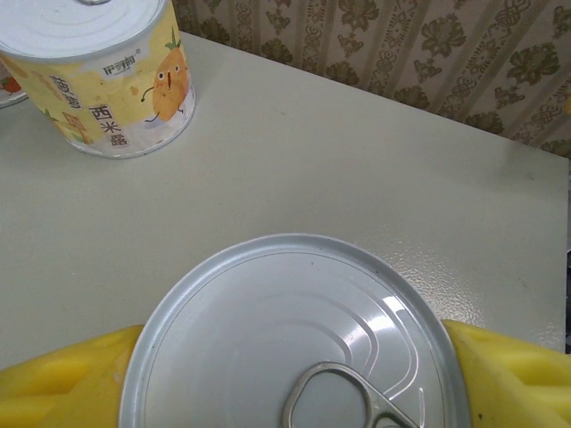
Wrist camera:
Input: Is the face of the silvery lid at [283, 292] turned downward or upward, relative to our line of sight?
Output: up
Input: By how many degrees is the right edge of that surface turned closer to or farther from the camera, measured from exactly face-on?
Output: farther by 1 degree
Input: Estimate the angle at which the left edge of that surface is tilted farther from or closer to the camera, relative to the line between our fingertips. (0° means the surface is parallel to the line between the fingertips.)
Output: closer by 2 degrees
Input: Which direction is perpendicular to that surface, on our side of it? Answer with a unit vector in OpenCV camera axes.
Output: x=0.02, y=-0.52, z=-0.86
